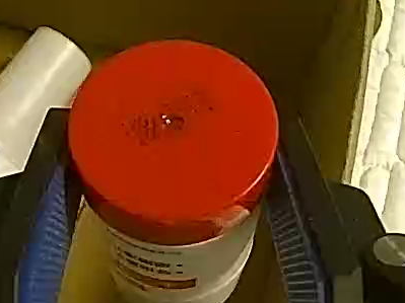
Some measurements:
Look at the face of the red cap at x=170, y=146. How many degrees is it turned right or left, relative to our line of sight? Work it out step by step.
Normal (right, down, forward): x=0.00, y=-0.42, z=-0.91
Result: 2° left
